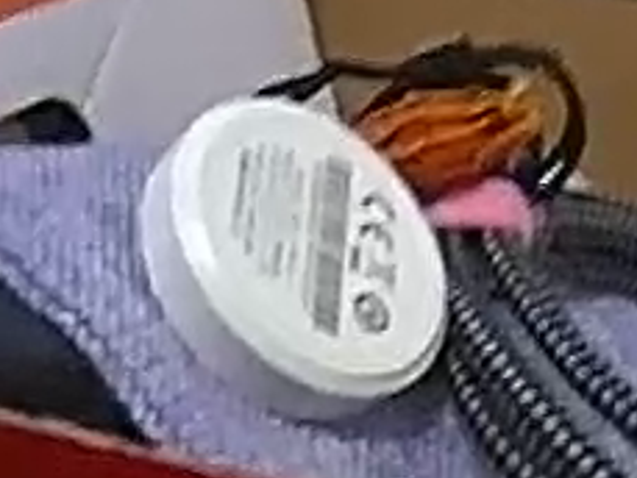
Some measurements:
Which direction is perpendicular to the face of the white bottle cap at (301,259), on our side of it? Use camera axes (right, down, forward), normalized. x=0.57, y=-0.46, z=-0.68
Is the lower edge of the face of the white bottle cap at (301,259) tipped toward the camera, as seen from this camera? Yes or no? Yes
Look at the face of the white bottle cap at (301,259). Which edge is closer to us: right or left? Left
